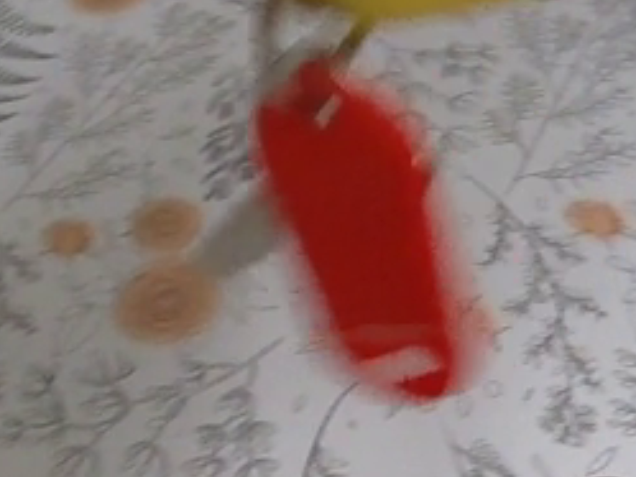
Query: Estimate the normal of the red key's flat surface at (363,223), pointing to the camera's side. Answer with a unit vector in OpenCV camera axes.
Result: (-0.23, 0.53, -0.81)
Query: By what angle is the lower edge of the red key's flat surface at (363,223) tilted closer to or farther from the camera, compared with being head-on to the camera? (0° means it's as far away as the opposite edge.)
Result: farther by 32 deg
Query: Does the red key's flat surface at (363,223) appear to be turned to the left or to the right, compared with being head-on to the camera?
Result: left
